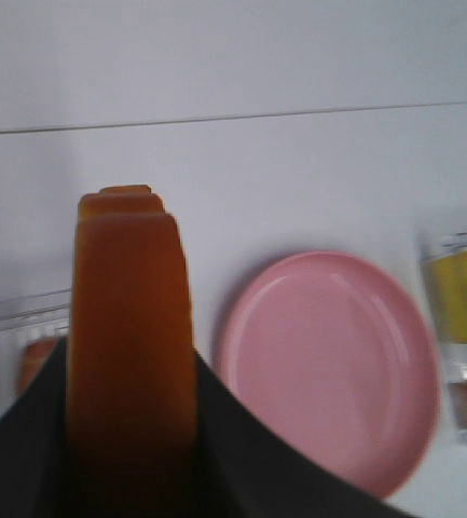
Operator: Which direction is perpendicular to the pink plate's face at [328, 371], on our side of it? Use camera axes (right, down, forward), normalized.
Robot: (0.45, -0.16, -0.88)
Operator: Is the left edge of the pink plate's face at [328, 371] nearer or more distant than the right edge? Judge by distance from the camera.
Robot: Nearer
